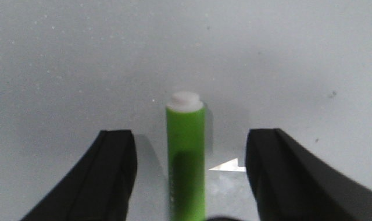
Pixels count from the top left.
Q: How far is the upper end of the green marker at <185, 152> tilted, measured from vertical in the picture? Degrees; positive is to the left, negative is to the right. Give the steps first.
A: Ends: upper <185, 91>; lower <185, 220>
Result: 0
